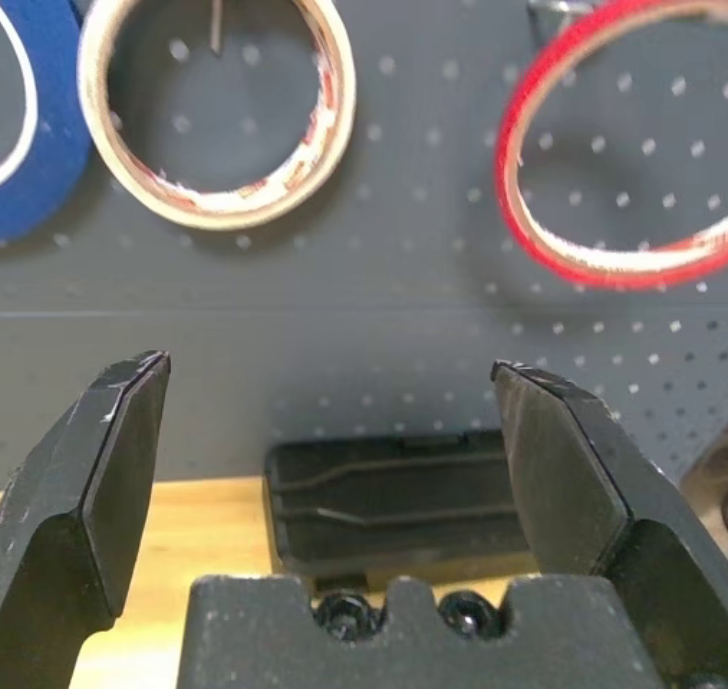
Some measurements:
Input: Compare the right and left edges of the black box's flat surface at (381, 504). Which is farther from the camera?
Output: Right.
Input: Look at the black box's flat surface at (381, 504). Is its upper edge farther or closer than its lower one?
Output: Farther.
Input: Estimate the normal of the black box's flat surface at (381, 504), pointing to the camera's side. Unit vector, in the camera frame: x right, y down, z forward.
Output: x=0.16, y=-0.76, z=-0.63
